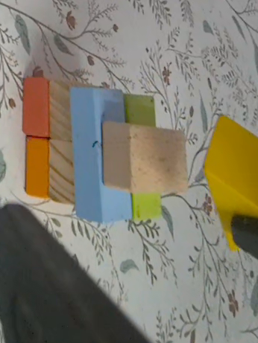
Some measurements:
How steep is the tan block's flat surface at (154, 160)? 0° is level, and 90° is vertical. 1 degree
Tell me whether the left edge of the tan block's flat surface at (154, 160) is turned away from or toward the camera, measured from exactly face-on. Toward the camera
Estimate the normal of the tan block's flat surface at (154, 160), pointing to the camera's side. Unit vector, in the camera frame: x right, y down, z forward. (0.89, 0.08, -0.44)
